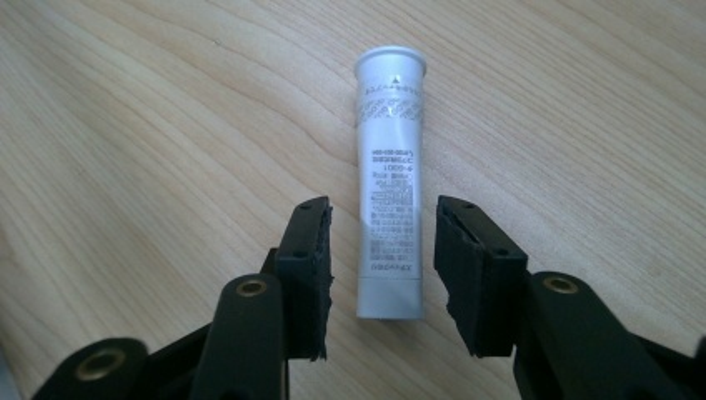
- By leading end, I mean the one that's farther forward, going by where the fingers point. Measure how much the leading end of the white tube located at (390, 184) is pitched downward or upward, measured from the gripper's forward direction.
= 60 degrees upward.
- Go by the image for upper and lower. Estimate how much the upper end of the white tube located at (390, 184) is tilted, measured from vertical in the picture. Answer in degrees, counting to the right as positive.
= 0
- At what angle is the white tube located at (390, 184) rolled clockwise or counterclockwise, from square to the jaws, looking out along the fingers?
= 1 degree clockwise.
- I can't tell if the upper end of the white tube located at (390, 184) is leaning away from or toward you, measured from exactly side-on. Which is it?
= Away from me.
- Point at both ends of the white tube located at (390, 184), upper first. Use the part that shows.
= (389, 47) and (390, 318)
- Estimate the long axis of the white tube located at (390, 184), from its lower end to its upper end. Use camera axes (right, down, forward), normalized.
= x=0.02, y=-0.98, z=0.20
